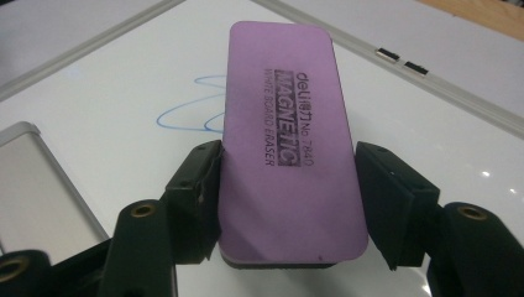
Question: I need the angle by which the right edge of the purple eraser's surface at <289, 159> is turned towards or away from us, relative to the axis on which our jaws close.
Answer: away from us by 2 degrees

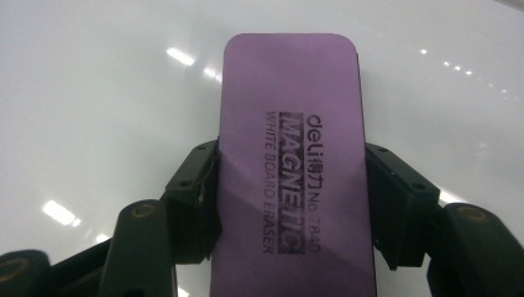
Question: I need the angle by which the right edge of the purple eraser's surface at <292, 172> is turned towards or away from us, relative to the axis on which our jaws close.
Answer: towards us by 2 degrees

